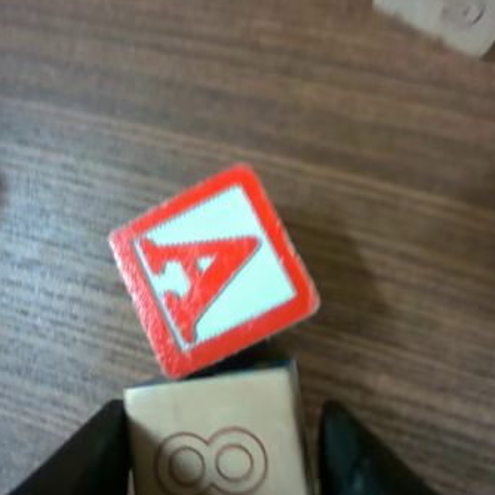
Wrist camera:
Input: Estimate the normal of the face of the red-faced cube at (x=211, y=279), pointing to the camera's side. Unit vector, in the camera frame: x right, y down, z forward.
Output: (-0.13, -0.15, -0.98)
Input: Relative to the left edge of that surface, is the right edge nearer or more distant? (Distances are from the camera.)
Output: nearer
